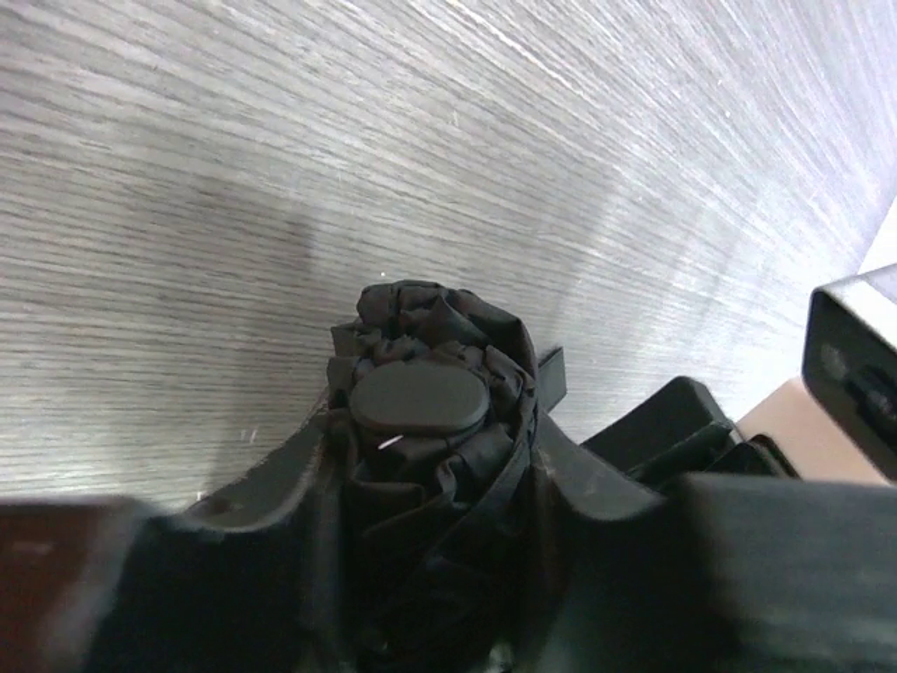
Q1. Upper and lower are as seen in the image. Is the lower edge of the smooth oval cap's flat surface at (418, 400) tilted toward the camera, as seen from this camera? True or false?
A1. True.

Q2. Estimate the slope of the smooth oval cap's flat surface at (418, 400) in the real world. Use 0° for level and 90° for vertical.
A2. 78 degrees.

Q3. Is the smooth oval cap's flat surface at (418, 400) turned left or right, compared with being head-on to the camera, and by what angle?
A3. Left by 7 degrees.

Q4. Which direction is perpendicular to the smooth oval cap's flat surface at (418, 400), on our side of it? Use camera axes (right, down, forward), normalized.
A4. (-0.06, -0.69, -0.72)

